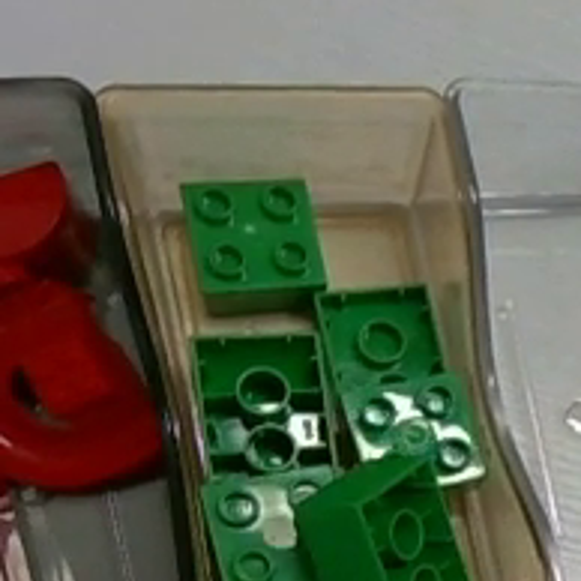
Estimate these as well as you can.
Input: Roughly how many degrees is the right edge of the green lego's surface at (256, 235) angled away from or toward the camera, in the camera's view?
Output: Away by 2 degrees
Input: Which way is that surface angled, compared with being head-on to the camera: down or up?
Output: Up
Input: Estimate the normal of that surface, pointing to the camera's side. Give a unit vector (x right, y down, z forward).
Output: (0.05, -0.29, -0.95)
